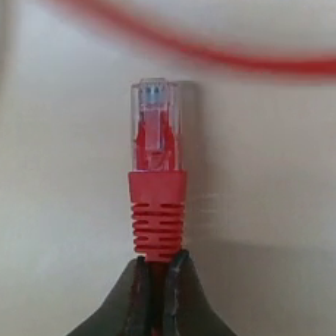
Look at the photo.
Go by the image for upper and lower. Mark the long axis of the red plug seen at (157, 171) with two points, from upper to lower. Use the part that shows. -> (154, 79) and (160, 262)
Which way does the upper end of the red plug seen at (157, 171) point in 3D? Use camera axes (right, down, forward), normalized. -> x=-0.03, y=-1.00, z=0.09
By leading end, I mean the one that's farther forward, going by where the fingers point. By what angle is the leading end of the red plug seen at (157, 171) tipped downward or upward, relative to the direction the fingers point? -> 37° upward.
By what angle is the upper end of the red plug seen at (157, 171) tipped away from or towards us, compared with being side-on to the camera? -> 5° away from us.
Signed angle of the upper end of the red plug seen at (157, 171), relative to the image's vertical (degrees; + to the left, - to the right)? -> 2
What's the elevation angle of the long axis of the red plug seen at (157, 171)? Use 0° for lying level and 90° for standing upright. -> 15°.
